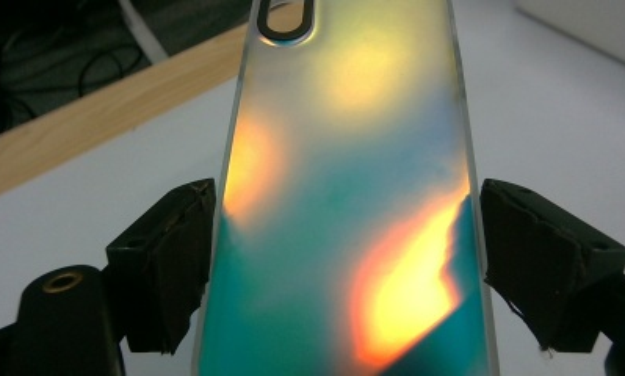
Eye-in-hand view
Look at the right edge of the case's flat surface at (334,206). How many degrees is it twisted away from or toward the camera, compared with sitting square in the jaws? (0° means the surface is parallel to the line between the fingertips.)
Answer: 1° toward
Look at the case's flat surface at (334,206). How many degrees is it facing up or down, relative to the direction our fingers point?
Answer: 37° up
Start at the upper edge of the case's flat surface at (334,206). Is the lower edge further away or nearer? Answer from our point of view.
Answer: nearer
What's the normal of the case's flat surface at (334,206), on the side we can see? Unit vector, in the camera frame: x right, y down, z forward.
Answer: [-0.03, -0.32, -0.95]
